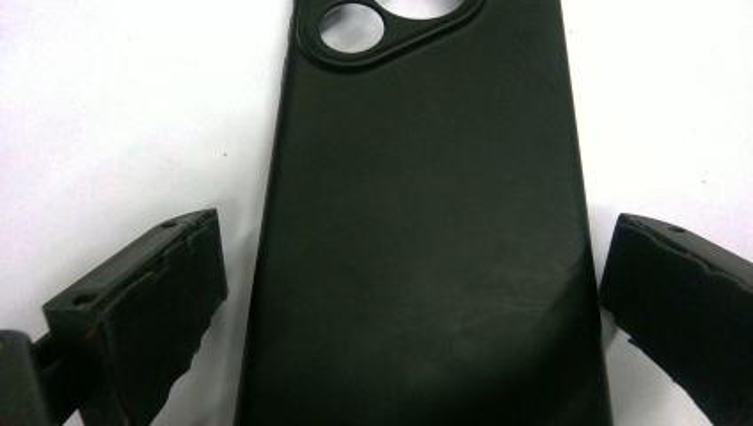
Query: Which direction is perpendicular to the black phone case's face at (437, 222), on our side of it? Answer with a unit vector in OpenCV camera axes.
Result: [-0.02, -0.24, -0.97]
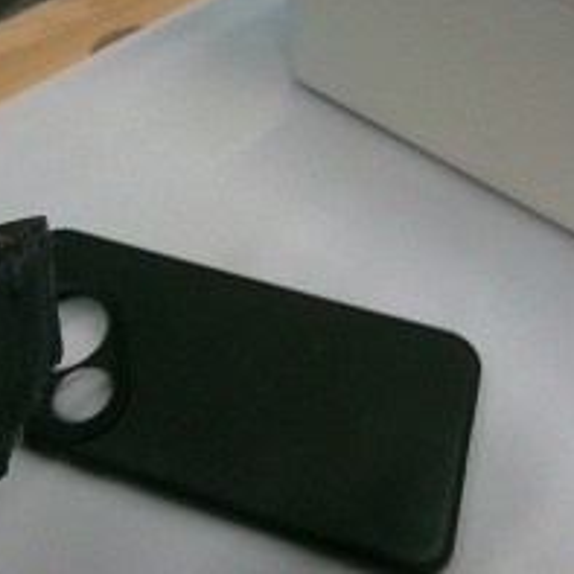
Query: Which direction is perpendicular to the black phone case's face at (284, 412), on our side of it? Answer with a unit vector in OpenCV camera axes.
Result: [0.00, -0.57, -0.82]
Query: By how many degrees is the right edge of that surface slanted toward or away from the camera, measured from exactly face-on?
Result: 0°
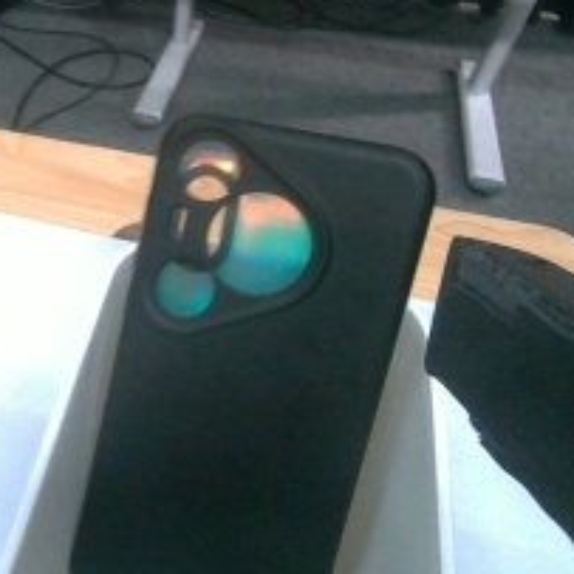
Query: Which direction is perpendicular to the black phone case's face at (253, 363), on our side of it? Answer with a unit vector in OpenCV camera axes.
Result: [0.01, 0.15, -0.99]
